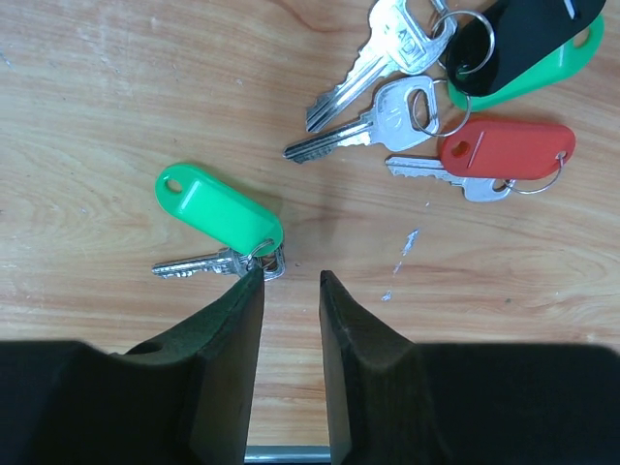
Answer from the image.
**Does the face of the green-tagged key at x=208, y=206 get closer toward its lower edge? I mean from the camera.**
No

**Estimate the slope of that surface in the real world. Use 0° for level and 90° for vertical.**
10 deg

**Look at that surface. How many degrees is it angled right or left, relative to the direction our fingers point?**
Right by 3 deg

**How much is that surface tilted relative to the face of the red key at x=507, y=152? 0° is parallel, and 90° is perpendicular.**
10 deg

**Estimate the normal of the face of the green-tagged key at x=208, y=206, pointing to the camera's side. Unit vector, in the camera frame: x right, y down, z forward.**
[0.05, 0.46, -0.89]

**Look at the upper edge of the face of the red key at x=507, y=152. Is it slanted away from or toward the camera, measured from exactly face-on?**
Toward

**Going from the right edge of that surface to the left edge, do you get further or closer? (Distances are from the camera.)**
Closer

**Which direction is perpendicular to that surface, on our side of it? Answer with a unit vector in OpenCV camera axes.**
[0.08, 0.61, -0.79]

